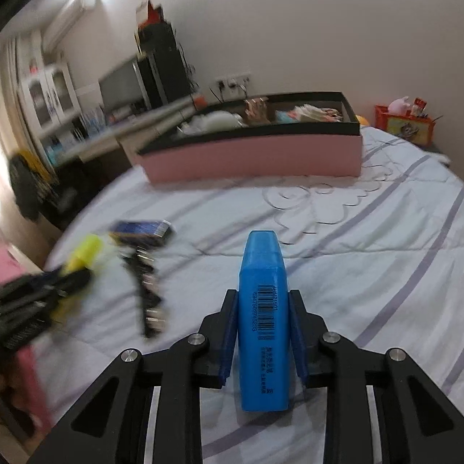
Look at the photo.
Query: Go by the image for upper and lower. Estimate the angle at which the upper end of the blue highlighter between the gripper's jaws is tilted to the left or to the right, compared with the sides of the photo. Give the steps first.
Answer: Ends: upper (258, 230); lower (267, 411)
Result: To the left by 3°.
